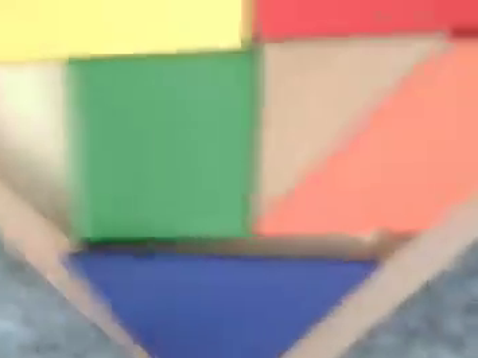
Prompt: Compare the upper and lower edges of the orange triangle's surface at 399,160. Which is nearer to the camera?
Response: Upper.

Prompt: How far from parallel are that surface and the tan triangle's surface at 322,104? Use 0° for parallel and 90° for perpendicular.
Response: 1 deg.

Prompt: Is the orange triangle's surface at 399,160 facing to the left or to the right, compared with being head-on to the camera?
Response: Right.

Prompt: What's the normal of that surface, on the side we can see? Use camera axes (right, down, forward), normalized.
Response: (0.24, 0.18, -0.96)

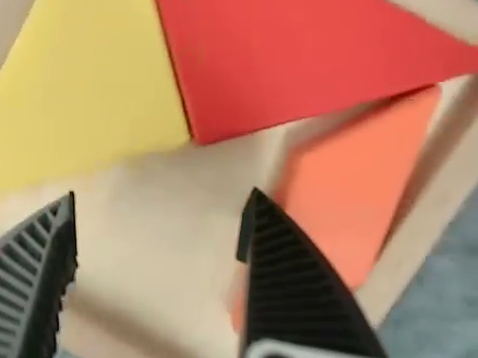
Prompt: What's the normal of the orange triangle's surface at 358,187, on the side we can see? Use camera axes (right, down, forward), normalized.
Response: (0.14, 0.27, -0.95)

